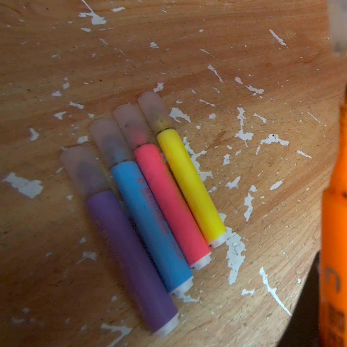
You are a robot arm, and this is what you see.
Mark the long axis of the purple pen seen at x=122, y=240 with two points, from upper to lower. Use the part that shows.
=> x=72, y=147 and x=170, y=331
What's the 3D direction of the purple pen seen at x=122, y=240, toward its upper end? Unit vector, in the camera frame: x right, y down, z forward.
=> [-0.45, -0.85, 0.27]
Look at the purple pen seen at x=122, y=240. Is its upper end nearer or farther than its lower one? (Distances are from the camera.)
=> Farther
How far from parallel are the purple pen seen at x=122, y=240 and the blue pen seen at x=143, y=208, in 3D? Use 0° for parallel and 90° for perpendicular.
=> 2 deg
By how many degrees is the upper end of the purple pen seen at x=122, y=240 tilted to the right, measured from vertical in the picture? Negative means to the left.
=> -28
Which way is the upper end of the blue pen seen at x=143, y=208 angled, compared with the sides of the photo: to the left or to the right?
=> Left
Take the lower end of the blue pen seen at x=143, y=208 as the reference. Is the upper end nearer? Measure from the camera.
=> No
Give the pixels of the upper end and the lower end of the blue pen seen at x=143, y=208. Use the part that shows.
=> x=98, y=119 and x=185, y=292
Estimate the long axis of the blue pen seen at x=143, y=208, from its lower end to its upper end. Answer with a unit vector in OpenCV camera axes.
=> [-0.43, -0.86, 0.26]
